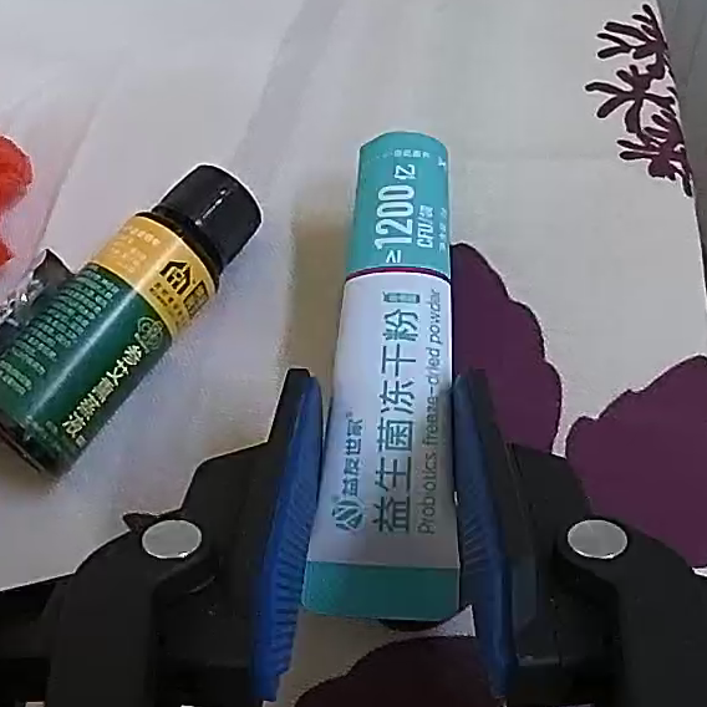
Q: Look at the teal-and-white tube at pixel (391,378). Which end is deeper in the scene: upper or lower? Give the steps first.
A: Ends: upper (403,131); lower (379,622)
Axis, lower to upper (right, down, forward): [0.07, -0.90, 0.44]
Result: upper
